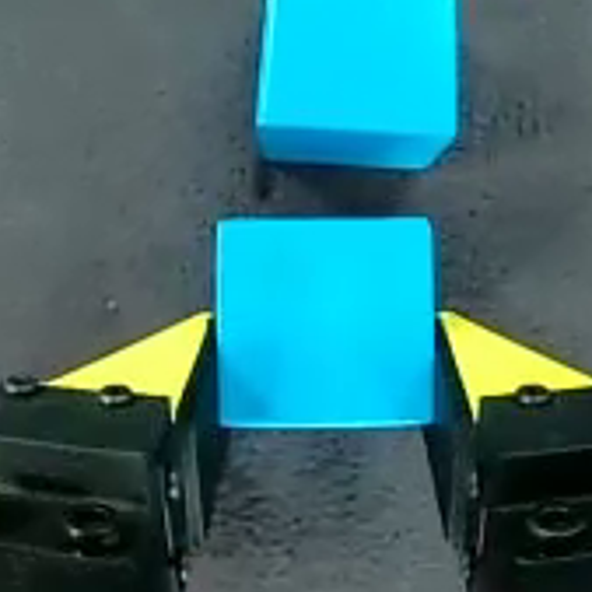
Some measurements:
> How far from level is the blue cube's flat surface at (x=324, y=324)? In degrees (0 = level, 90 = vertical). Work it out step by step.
Normal (right, down, forward): (-0.04, -0.11, -0.99)
Up: (0.00, 0.00, -1.00)
Result: 7°.
